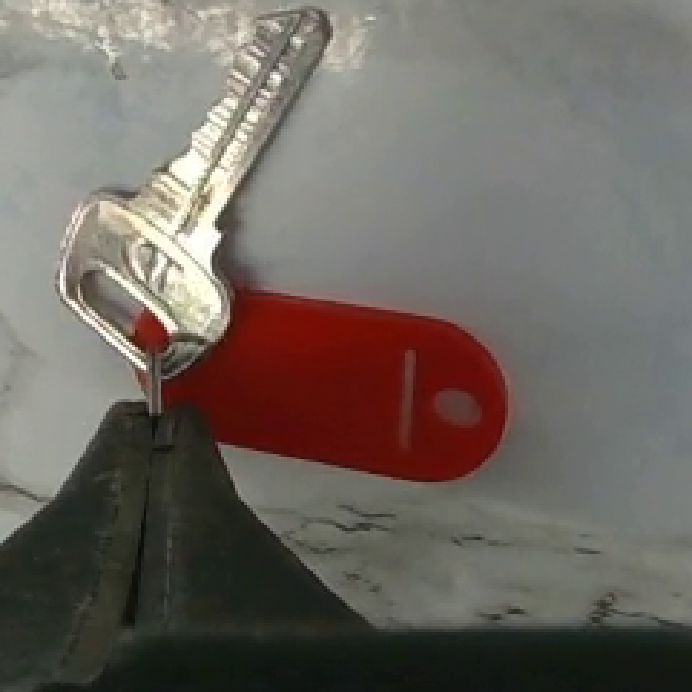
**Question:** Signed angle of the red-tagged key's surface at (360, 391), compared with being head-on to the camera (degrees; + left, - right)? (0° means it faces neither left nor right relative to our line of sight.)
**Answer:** 16

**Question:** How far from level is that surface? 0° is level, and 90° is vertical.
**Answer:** 3 degrees

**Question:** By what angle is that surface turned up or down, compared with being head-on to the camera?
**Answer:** 33 degrees down

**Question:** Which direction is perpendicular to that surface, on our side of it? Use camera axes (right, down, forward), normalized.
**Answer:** [-0.25, 0.50, -0.83]

